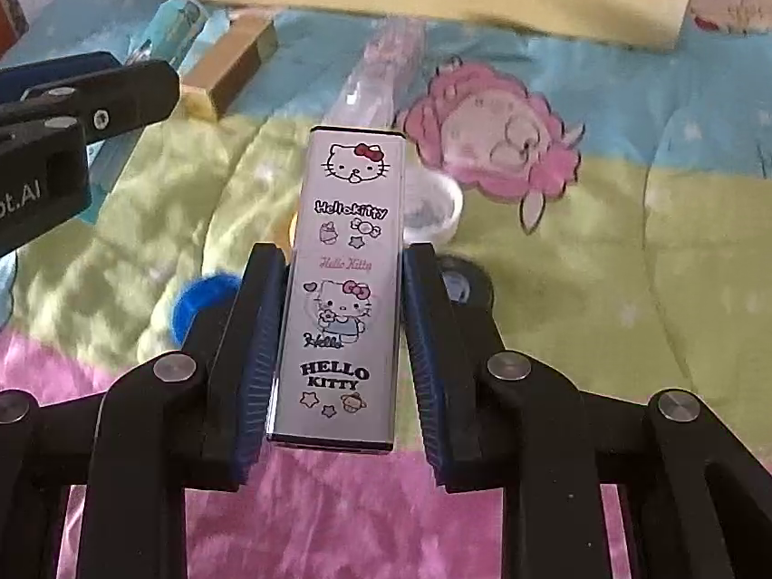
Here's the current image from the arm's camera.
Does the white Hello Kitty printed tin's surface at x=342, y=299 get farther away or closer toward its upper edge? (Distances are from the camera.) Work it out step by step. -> Normal (right, down, forward): [0.08, -0.36, -0.93]
Result: farther away
